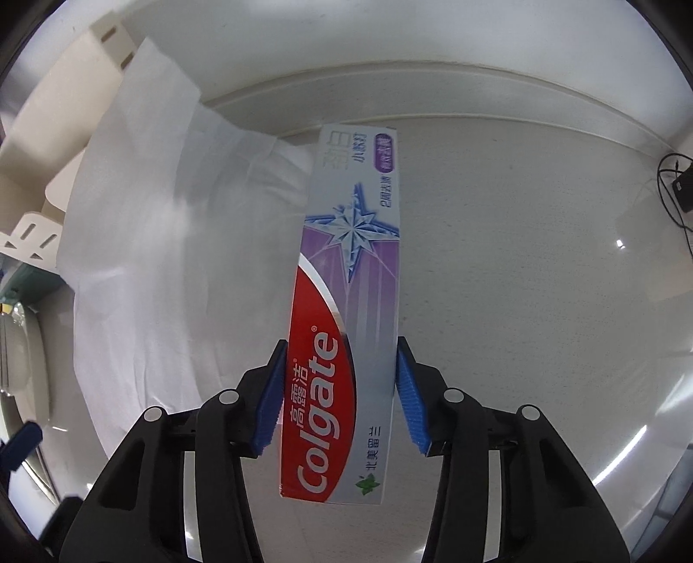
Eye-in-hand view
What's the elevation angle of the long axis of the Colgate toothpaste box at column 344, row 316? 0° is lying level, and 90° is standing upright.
6 deg
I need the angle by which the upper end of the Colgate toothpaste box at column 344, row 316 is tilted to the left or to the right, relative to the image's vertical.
right by 4 deg
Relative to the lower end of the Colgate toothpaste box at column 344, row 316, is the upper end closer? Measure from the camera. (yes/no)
no
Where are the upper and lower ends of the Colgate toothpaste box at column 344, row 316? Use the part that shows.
column 357, row 125 and column 332, row 504
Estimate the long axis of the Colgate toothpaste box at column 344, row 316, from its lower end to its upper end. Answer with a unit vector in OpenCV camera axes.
(0.06, -0.95, 0.30)
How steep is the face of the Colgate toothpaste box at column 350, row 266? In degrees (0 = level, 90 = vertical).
6 deg
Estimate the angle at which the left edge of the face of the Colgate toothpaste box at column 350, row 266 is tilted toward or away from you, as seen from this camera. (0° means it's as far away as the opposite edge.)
toward by 2 deg
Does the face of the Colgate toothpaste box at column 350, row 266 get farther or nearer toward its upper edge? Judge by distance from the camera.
farther
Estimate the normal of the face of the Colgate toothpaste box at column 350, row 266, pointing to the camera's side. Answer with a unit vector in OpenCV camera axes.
(0.02, -0.28, -0.96)
